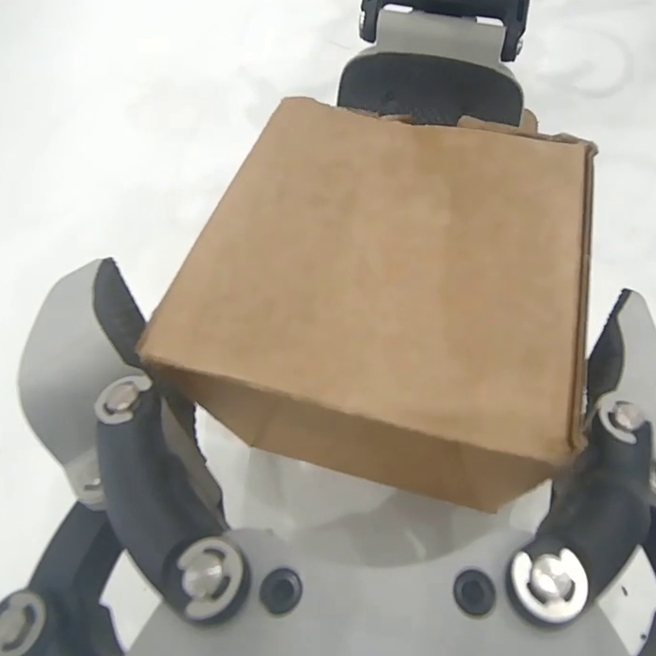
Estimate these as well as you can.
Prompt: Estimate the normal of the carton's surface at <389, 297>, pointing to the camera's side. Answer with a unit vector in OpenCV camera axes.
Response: (-0.11, -0.41, -0.91)

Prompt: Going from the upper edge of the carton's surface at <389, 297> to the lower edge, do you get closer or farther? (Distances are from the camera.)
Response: Closer.

